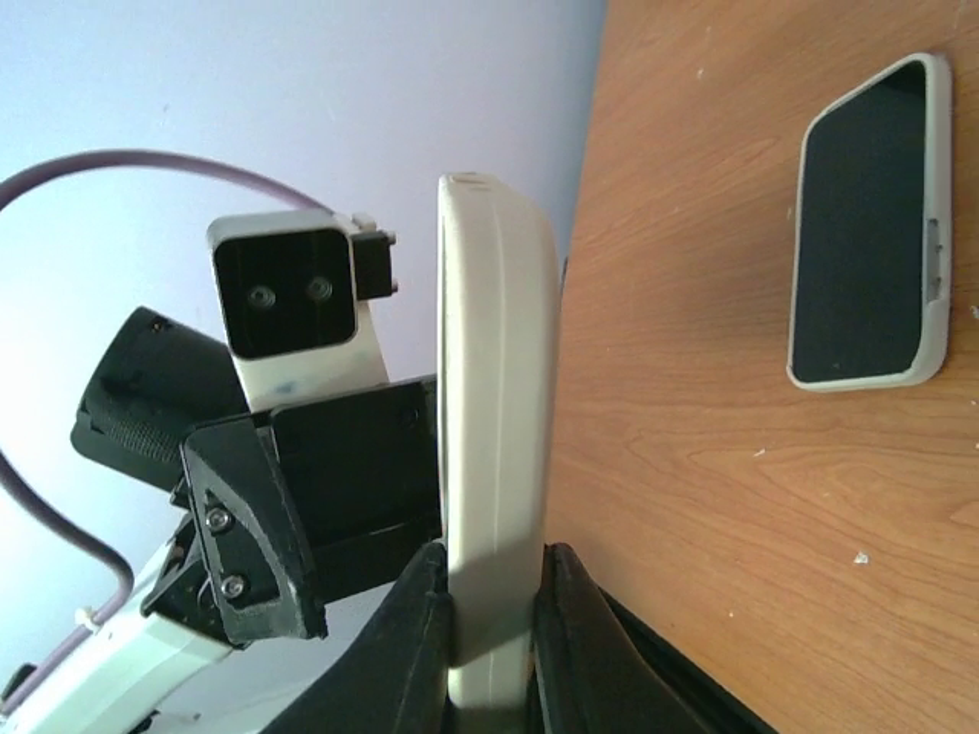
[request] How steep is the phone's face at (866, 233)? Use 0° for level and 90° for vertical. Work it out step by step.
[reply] Normal (right, down, forward): (-0.95, -0.17, -0.26)
Up: (-0.95, -0.16, -0.26)
Result: 1 degree
